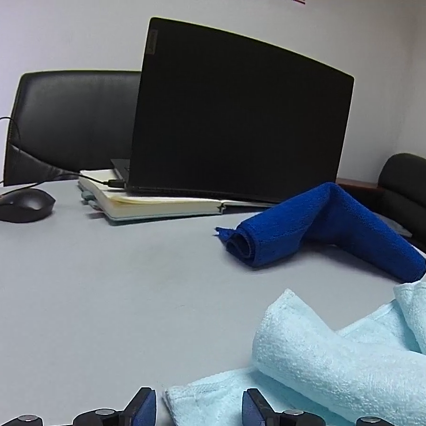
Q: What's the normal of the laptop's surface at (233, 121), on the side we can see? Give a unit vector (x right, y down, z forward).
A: x=0.37, y=0.28, z=-0.88
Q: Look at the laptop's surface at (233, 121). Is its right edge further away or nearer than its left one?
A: Further away.
